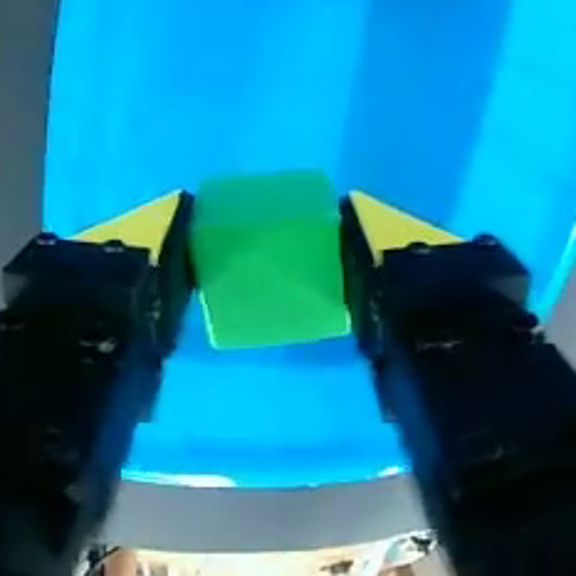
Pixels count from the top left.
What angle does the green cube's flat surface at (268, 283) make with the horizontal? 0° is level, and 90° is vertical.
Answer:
19 deg
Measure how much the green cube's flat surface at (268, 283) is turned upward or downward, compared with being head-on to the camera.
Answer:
down by 20 deg
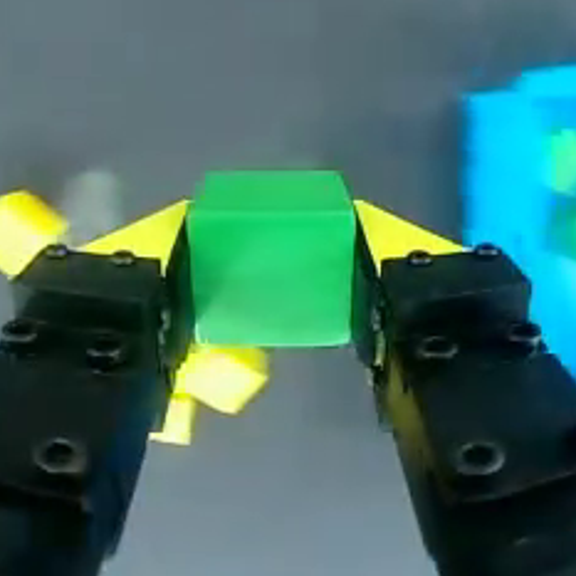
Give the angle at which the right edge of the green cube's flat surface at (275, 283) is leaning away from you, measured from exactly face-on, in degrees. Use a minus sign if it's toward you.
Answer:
-3
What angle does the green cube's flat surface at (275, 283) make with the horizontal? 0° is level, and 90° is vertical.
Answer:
8 deg
